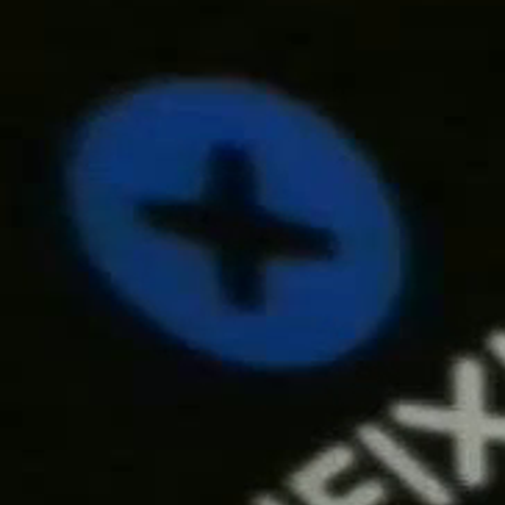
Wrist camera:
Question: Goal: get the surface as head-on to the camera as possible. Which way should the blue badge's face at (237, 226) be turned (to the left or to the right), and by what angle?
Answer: Turn it to the right by 29 degrees

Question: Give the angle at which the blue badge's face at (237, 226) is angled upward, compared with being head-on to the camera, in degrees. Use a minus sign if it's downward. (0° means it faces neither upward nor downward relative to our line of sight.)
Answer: -23

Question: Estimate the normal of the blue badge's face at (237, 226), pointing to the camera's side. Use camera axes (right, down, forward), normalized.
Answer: [-0.45, 0.36, -0.82]

